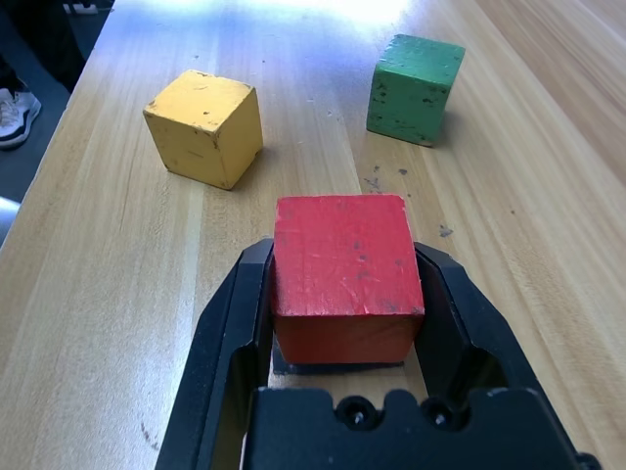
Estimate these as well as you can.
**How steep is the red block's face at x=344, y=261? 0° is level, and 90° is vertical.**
4°

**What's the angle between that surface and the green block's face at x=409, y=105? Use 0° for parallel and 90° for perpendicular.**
83°

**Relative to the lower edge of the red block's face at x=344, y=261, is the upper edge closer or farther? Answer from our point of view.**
farther

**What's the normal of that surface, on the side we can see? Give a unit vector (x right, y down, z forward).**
x=-0.03, y=-0.55, z=-0.83

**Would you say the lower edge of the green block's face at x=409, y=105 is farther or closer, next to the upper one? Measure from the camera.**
farther

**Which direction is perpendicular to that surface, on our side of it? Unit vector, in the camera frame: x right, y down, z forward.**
x=-0.35, y=0.72, z=-0.60

